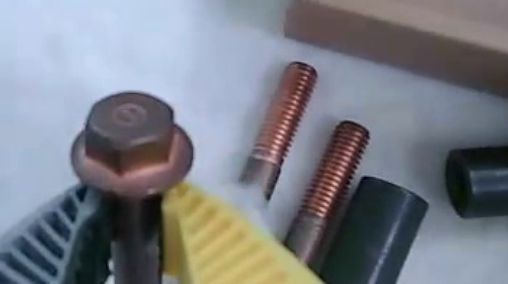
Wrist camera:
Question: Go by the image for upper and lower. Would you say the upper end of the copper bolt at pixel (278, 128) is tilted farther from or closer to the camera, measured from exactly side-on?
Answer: Farther from the camera

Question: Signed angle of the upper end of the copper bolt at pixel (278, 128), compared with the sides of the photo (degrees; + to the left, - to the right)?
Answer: -20

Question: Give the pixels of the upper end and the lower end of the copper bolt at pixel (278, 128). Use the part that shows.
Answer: (303, 63) and (254, 193)

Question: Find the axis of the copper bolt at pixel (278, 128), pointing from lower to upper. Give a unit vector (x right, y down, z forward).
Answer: [0.35, -0.92, 0.17]

